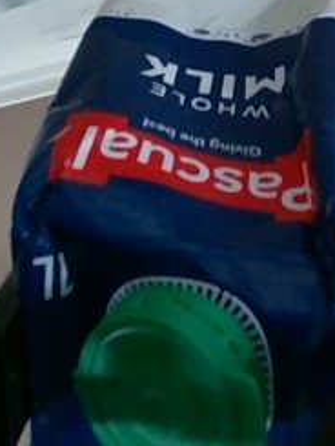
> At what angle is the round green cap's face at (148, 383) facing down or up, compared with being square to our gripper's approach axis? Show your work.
Normal (right, down, forward): x=-0.40, y=0.40, z=-0.83
Fingers: x=0.09, y=-0.39, z=0.91
Result: 1 degree down.
